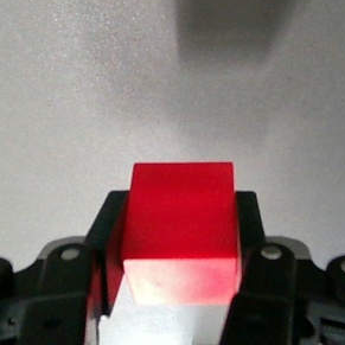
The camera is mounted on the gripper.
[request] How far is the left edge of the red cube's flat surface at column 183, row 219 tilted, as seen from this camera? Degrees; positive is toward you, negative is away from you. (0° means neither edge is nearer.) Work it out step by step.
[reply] Normal (right, down, forward): (-0.03, -0.58, -0.81)
Result: -1
